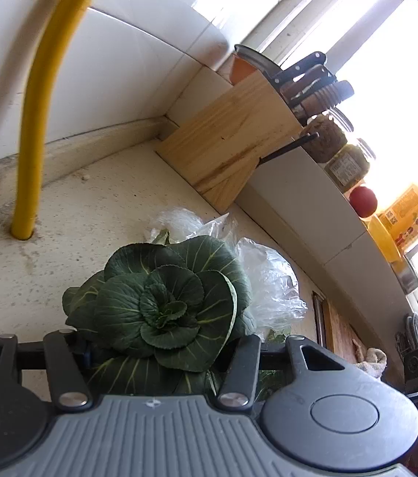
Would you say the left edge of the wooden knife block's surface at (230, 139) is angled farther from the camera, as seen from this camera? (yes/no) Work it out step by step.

Normal (right, down, forward): (-0.33, 0.32, -0.89)
Result: Yes.

